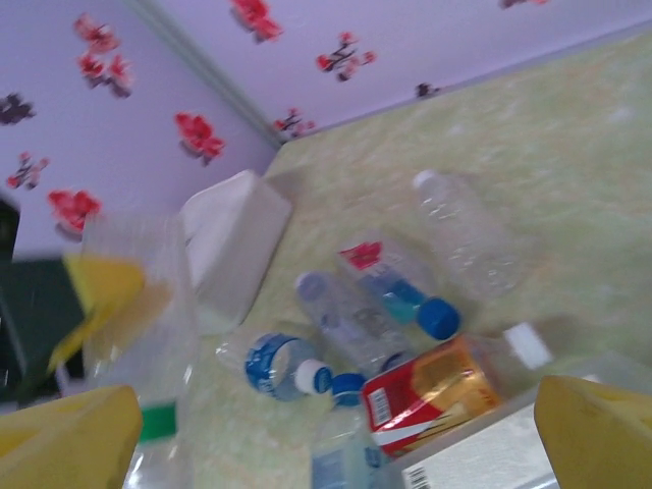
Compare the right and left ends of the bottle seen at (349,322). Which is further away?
Left
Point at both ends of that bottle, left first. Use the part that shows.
(300,276) and (401,371)
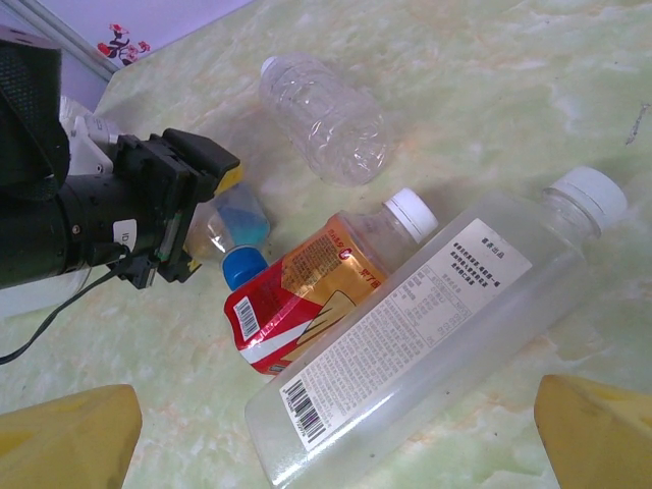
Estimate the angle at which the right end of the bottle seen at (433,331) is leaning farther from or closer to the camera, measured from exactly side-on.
Closer by 4°
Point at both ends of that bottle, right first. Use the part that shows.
(611,181) and (264,470)
